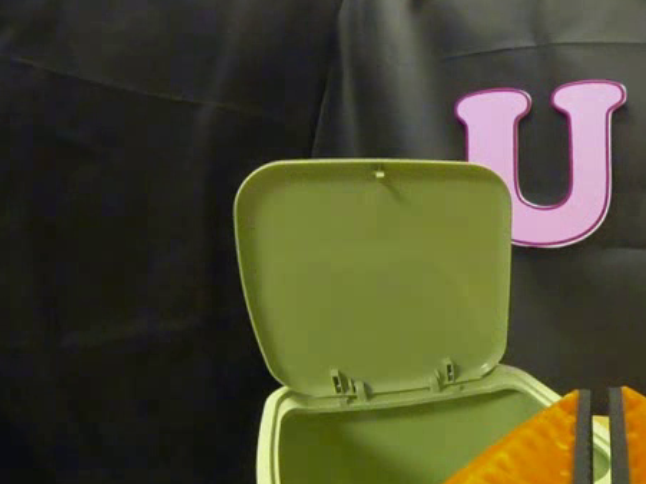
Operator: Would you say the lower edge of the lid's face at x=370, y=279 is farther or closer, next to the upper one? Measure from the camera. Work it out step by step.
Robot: Normal (right, down, forward): [0.05, 0.21, -0.98]
Result: Farther
